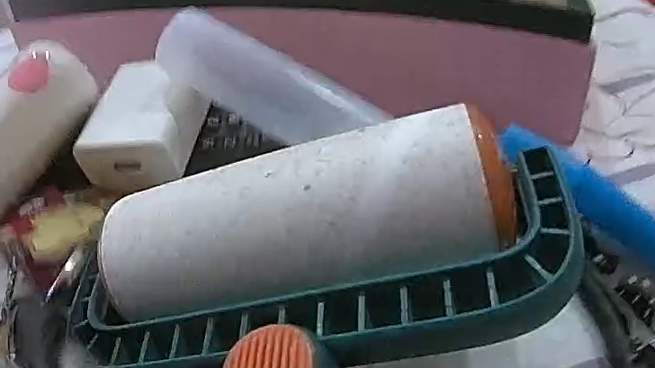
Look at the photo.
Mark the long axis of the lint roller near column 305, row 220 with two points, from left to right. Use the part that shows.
column 101, row 274 and column 509, row 170
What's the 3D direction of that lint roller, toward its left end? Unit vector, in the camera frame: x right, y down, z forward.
x=-0.95, y=0.26, z=0.17
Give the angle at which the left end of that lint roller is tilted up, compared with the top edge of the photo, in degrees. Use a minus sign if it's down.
-14
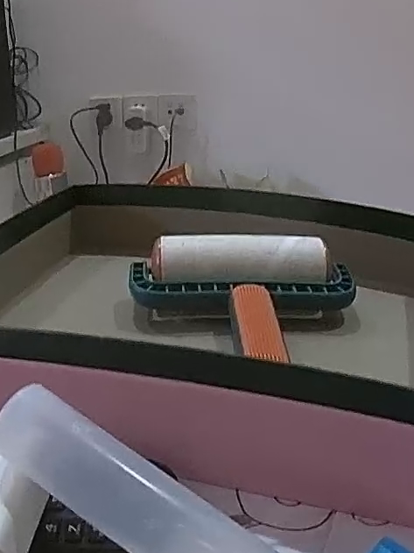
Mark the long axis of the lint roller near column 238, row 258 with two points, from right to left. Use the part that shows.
column 330, row 262 and column 147, row 259
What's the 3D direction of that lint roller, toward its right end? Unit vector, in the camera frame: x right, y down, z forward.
x=1.00, y=-0.01, z=0.03
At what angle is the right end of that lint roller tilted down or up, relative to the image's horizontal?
1 degree down
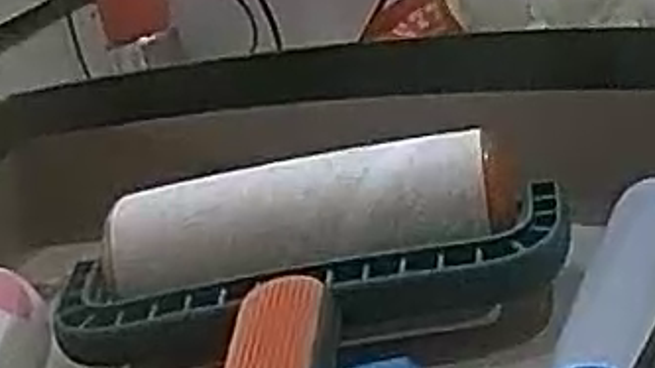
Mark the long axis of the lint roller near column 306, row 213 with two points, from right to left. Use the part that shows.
column 518, row 177 and column 97, row 259
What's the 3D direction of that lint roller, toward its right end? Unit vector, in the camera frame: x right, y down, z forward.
x=0.97, y=-0.18, z=-0.18
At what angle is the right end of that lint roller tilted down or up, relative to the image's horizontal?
11 degrees up
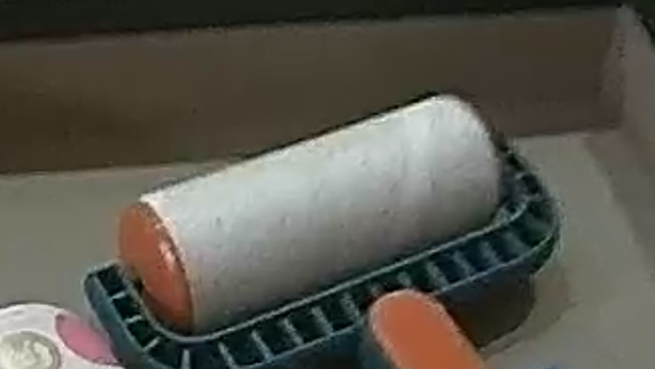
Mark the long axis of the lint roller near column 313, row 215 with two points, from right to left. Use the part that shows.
column 495, row 141 and column 127, row 284
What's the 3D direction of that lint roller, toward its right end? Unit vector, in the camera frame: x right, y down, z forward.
x=0.84, y=-0.31, z=0.44
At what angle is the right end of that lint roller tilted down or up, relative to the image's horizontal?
21 degrees up
